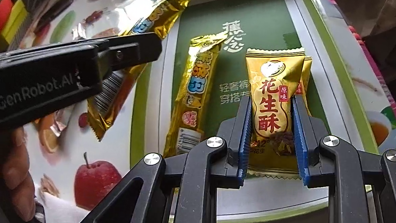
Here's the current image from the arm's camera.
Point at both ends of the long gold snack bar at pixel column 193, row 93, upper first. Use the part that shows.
column 212, row 26 and column 178, row 161

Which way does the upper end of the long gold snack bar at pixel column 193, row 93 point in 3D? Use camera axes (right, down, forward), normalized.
(0.21, -0.92, 0.34)

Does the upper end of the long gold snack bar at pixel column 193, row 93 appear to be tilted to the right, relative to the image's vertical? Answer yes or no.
Yes.

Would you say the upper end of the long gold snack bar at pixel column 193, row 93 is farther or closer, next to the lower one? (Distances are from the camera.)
Farther.

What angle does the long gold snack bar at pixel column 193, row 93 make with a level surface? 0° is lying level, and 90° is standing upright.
1°.

